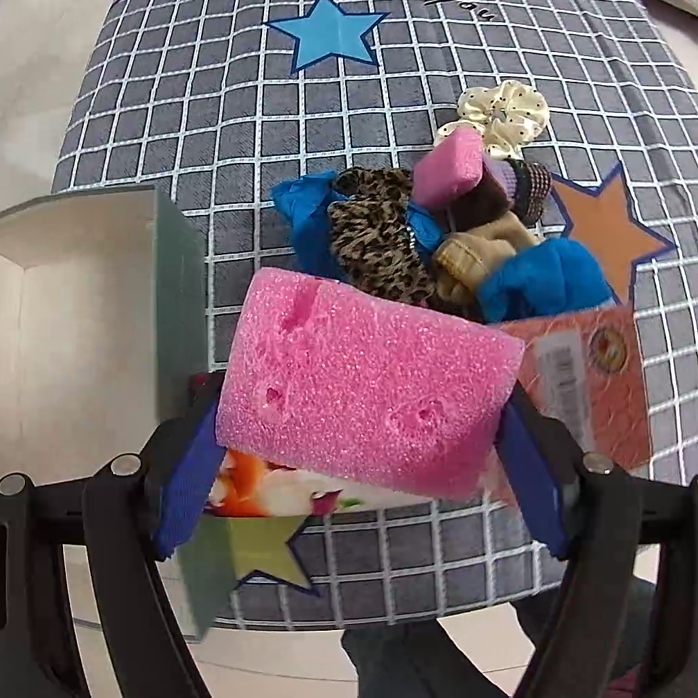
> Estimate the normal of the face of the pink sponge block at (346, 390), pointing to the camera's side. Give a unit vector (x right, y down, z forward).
[0.05, 0.07, -1.00]
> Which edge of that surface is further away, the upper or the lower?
the lower edge
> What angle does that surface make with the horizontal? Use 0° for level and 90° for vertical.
11 deg
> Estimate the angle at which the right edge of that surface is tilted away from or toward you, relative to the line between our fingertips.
4 deg away from me
